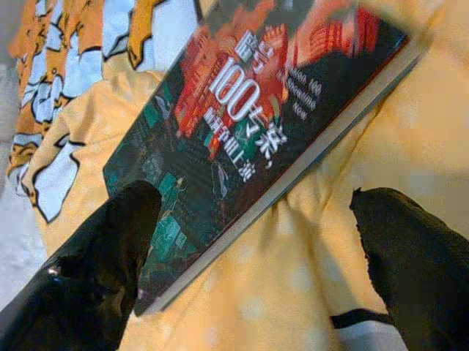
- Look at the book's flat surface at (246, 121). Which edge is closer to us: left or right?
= The right edge
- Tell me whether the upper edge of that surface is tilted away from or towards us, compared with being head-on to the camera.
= Away from us
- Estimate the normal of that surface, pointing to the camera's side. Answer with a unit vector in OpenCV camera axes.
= x=-0.68, y=-0.10, z=-0.72
